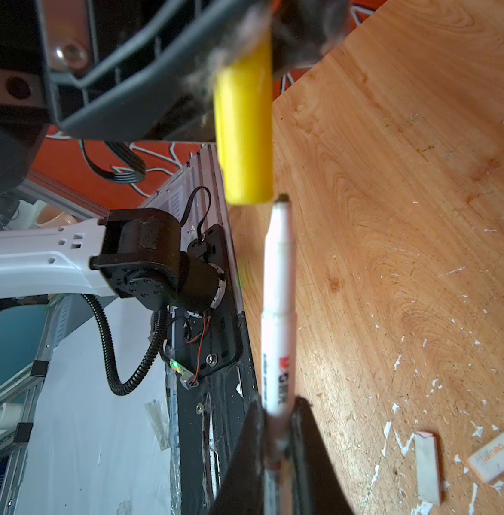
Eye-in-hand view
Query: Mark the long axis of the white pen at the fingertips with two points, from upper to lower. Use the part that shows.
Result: (282, 193) and (273, 513)
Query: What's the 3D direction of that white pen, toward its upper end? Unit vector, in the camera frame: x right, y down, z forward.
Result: x=0.01, y=-0.98, z=-0.19
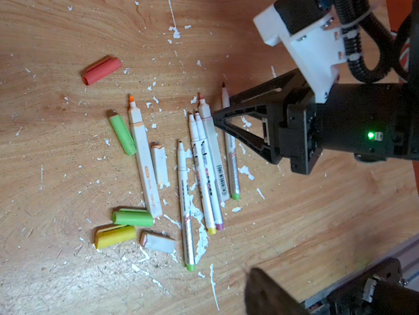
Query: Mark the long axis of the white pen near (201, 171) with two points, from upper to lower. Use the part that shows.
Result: (190, 114) and (212, 234)
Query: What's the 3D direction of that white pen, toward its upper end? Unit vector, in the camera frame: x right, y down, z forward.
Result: x=-0.16, y=-0.98, z=-0.12
